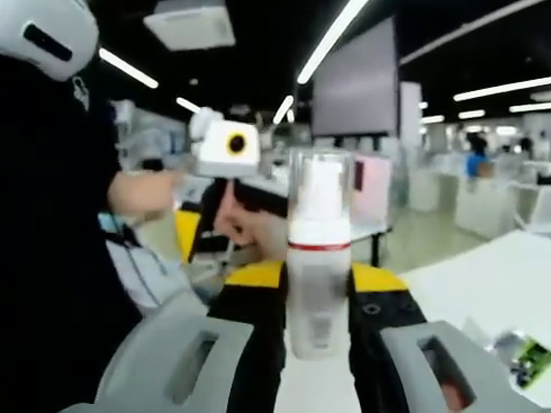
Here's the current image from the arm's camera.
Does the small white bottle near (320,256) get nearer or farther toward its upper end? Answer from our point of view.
nearer
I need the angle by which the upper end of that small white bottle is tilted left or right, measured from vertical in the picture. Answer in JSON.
{"direction": "right", "degrees": 1}
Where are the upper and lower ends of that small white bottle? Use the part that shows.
(322,150) and (318,360)
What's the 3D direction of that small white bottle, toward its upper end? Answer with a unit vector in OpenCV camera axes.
[0.00, -0.98, -0.21]
